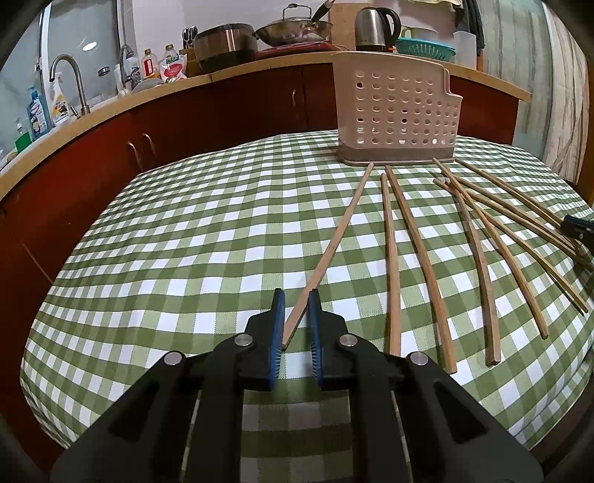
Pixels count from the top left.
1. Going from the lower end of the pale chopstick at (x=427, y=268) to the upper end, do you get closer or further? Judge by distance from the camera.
Further
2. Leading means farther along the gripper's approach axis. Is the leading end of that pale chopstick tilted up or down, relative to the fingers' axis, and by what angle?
Up by 27 degrees
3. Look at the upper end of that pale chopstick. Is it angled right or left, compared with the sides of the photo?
Left
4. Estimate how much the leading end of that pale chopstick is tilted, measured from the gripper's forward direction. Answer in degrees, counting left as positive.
-8
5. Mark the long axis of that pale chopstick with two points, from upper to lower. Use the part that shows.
(x=385, y=166) and (x=451, y=373)
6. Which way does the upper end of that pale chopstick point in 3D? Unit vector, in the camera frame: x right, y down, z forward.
[0.12, -0.67, 0.73]
